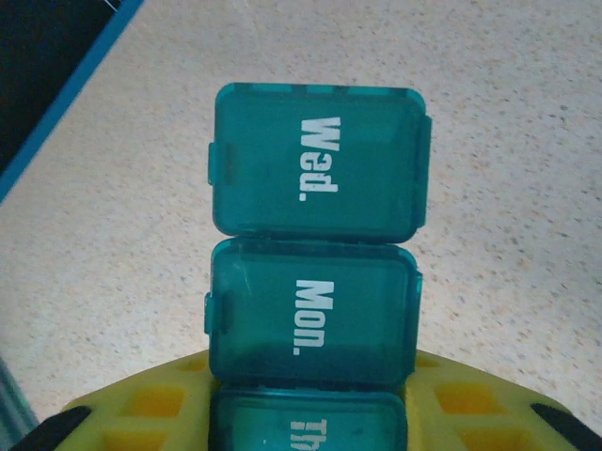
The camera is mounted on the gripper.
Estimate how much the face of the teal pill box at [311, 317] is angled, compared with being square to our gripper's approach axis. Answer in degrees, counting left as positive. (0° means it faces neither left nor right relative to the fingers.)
2
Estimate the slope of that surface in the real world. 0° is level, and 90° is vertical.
34°
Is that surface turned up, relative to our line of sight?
no
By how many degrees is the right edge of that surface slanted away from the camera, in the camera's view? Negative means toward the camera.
-1
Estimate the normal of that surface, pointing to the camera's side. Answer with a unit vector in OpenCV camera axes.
[-0.04, 0.07, -1.00]
